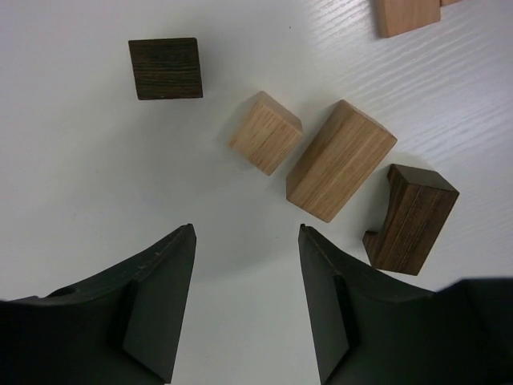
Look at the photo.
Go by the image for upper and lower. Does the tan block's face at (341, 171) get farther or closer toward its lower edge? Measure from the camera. Farther
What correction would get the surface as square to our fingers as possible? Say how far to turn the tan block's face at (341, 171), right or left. Turn it 6° right
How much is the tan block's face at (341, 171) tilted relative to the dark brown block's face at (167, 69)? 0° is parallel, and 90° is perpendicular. 3°
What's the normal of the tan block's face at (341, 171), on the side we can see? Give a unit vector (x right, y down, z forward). (-0.10, 0.44, -0.89)
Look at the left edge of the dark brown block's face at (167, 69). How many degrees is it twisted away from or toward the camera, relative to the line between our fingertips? 3° away
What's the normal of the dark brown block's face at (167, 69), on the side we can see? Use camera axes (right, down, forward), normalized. (-0.06, 0.42, -0.90)
